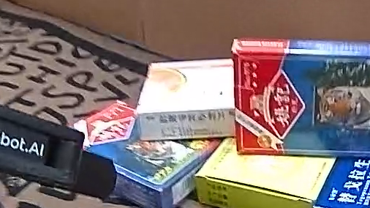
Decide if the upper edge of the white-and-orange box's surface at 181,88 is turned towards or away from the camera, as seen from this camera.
away from the camera
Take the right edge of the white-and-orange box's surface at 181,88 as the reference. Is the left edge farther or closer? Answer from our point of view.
farther
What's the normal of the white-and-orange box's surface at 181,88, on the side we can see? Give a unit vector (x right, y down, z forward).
x=-0.14, y=-0.87, z=-0.48
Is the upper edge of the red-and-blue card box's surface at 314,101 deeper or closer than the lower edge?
closer
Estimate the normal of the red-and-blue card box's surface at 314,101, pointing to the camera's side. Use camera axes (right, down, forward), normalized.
x=-0.22, y=0.42, z=-0.88
